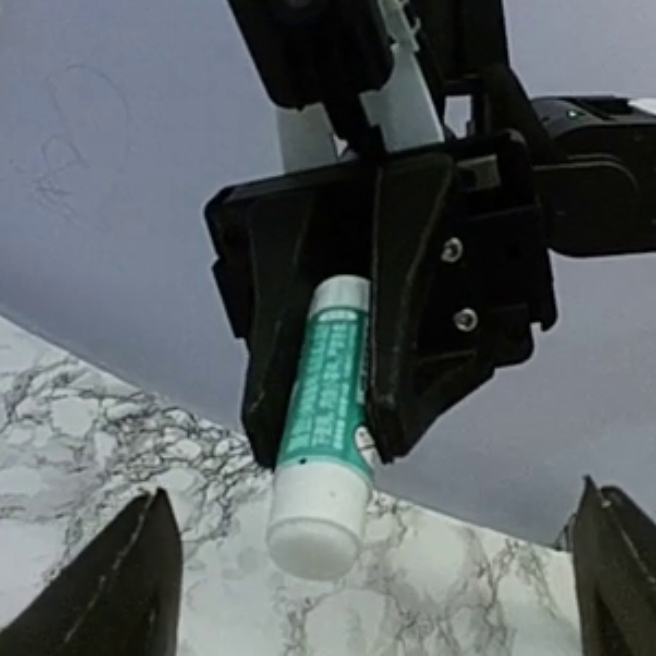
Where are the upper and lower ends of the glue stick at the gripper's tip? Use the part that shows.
341,274 and 311,579
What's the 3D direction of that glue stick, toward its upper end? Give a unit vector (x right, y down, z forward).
(0.07, -0.63, 0.77)
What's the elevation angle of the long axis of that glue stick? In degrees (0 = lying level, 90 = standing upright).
13 degrees
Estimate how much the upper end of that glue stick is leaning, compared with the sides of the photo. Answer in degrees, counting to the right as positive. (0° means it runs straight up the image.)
6
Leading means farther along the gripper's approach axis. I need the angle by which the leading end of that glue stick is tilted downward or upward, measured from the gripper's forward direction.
0 degrees
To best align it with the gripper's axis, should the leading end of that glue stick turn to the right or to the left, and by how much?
Turn it 1 degree to the left
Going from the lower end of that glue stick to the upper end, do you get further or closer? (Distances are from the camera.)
Further
